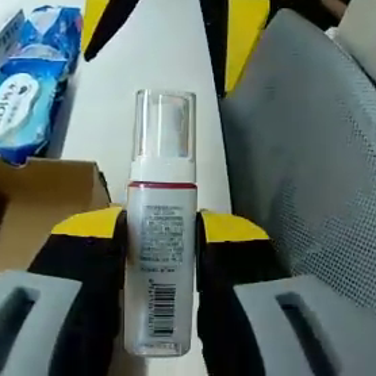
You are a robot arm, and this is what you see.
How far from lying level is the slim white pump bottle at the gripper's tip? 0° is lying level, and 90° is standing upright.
19°
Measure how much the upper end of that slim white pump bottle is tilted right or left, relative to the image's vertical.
right by 1°
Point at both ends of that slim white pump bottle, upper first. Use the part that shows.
(165,90) and (159,357)
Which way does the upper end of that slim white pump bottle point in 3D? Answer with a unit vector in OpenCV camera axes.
x=-0.01, y=-0.99, z=0.12
